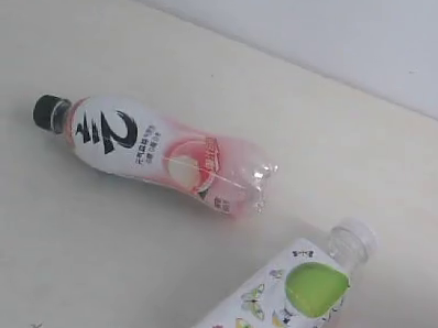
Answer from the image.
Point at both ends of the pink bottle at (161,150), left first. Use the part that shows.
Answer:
(36,103) and (268,190)
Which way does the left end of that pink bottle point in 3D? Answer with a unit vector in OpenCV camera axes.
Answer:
(-0.91, -0.33, 0.26)
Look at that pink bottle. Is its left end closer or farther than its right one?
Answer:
Farther.
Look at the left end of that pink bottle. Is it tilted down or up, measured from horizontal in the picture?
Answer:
Up.
